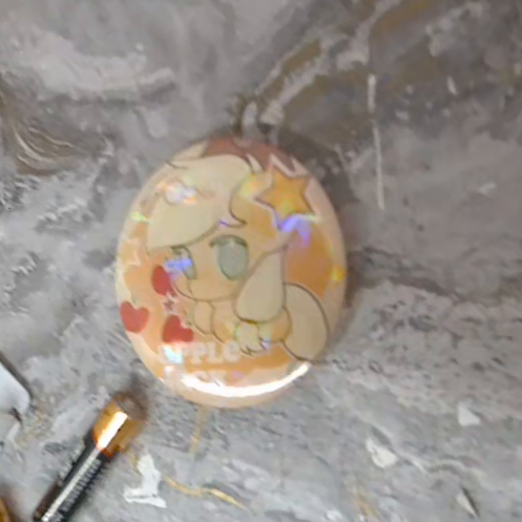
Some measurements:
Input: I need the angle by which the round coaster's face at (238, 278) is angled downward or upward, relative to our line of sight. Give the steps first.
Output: Normal (right, down, forward): (-0.35, -0.02, -0.94)
Result: 0 degrees
